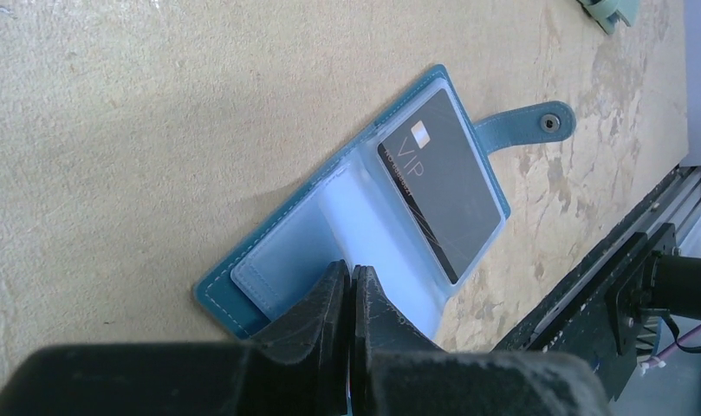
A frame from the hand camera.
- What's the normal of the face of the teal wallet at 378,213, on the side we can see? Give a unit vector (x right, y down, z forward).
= x=0.54, y=0.03, z=-0.84
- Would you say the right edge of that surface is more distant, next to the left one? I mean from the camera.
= yes
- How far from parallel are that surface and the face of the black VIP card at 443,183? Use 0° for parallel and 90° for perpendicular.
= 1 degree
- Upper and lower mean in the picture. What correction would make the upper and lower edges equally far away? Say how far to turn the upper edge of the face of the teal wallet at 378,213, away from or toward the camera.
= turn it 3 degrees away from the camera
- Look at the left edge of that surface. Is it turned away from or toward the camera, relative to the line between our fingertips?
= toward
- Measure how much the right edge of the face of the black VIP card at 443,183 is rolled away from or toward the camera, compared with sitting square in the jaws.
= 37 degrees away
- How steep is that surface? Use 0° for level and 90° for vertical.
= 2 degrees
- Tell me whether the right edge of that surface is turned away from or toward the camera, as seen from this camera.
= away
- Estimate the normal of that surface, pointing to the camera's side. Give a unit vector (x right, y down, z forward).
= x=0.56, y=0.02, z=-0.83
